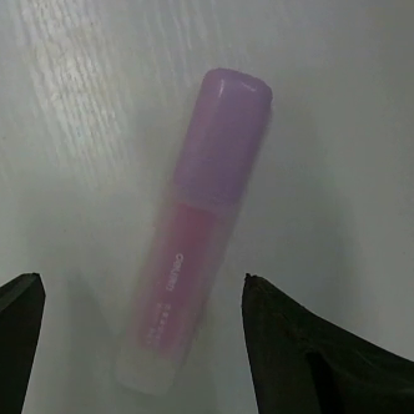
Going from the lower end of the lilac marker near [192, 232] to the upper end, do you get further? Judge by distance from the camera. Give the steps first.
Ends: upper [244, 74]; lower [140, 390]
Axis, lower to upper (right, down, forward): x=0.31, y=-0.94, z=-0.13
Result: No.
